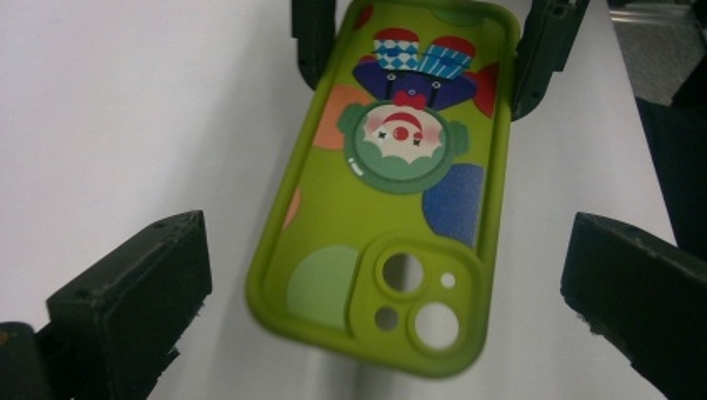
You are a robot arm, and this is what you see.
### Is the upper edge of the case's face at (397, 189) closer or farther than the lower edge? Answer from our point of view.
farther

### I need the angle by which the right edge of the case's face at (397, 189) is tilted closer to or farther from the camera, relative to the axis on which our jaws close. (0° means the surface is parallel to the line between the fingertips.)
3° closer

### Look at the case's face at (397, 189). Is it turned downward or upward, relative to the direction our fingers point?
up

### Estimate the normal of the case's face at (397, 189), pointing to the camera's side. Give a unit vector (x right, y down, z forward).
[-0.04, -0.39, -0.92]

